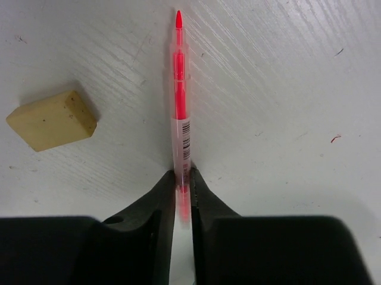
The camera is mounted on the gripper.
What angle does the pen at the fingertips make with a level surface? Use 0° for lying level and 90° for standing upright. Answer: 6°
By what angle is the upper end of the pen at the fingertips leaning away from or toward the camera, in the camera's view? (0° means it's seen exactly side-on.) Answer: 34° toward the camera
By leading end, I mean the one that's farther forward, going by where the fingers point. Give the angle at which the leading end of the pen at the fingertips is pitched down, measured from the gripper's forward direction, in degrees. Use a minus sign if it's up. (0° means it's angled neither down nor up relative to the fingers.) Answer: -73
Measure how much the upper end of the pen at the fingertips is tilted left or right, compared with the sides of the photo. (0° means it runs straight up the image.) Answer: 1° left
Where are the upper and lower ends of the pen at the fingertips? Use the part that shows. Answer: <178, 10> and <182, 221>
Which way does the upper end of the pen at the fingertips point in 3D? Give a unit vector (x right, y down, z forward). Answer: x=0.00, y=-0.84, z=-0.54
